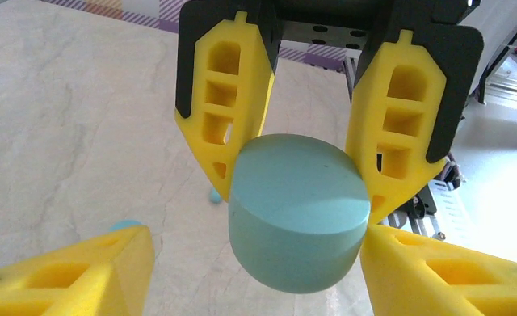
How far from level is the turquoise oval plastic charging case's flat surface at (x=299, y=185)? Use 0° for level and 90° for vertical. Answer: 14°
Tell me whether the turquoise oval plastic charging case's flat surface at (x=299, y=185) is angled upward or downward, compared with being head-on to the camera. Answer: upward
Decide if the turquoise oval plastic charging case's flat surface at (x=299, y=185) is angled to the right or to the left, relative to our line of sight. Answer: to the right
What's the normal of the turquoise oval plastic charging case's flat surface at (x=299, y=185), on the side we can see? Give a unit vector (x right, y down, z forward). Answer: [0.10, -0.82, -0.56]
